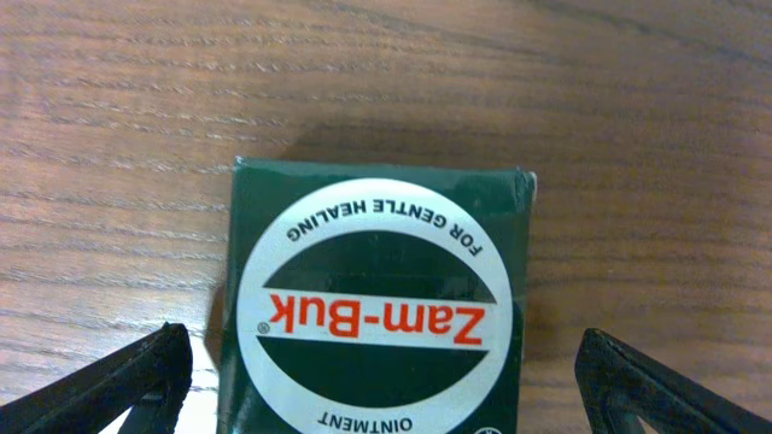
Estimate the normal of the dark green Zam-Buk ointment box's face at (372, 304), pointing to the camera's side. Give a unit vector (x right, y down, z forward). x=0.01, y=0.01, z=-1.00
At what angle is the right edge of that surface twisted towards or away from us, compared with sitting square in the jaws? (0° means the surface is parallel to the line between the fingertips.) Away by 1°.
